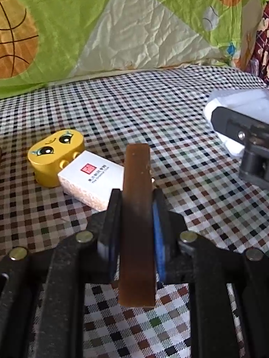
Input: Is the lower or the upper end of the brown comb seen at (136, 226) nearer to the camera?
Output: lower
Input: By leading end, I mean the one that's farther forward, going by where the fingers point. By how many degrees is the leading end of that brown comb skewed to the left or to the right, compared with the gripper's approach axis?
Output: 0 deg
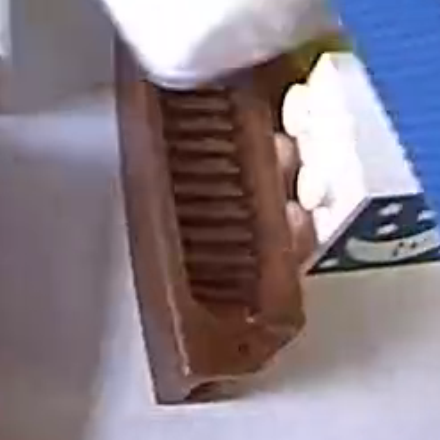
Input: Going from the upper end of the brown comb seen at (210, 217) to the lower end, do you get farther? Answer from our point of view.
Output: no
